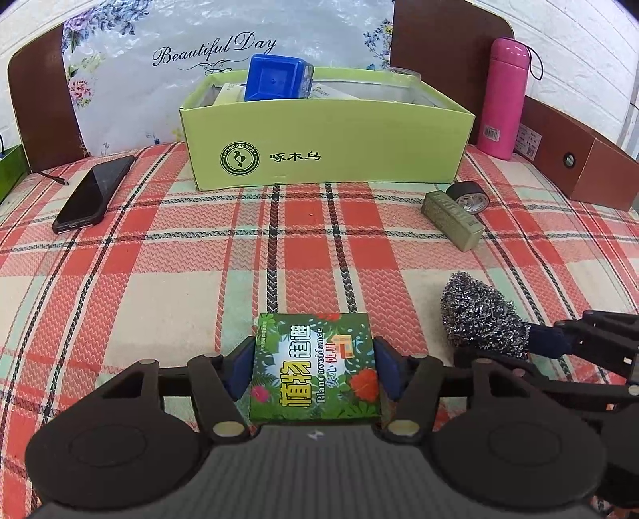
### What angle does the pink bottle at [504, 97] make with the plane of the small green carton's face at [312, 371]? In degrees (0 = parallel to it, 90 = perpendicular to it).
82 deg

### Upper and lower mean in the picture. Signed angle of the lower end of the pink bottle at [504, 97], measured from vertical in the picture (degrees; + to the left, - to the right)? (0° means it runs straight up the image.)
10

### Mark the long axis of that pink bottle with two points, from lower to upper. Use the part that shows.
[492, 156] and [512, 39]

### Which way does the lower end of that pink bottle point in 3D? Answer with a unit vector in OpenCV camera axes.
[0.00, 0.76, 0.64]

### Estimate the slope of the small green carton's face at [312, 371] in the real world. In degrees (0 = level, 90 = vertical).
2 deg

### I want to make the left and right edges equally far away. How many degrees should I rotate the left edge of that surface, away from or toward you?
turn it away from me by 2 deg

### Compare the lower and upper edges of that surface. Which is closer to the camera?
the lower edge

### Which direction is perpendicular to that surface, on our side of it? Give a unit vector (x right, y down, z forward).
[0.05, -0.67, -0.74]

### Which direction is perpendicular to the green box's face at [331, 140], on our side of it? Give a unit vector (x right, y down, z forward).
[0.14, 0.75, -0.65]

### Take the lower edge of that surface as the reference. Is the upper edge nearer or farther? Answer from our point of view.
nearer

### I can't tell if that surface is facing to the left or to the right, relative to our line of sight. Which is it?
to the right

